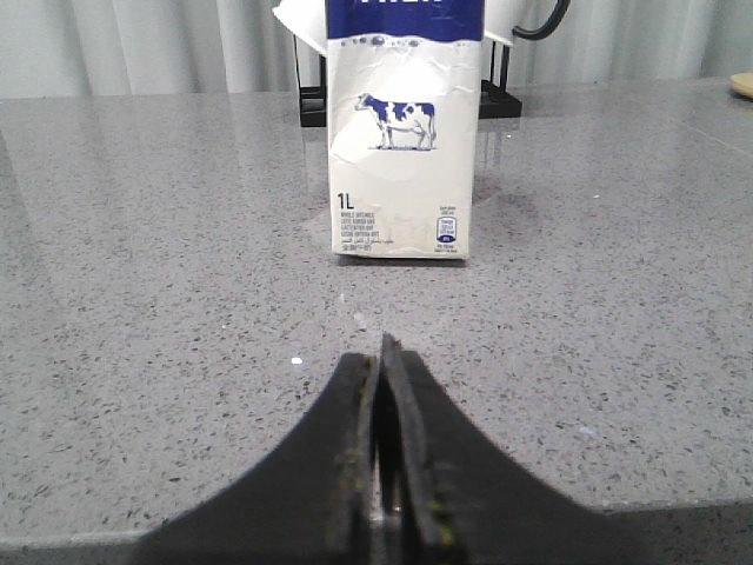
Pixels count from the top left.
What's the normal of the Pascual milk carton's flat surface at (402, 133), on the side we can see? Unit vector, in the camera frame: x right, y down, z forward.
(-0.08, 0.46, -0.89)

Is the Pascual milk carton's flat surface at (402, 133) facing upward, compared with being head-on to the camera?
Nope.

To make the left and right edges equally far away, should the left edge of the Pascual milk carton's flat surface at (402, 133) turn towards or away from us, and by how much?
Turn it 2° towards us.

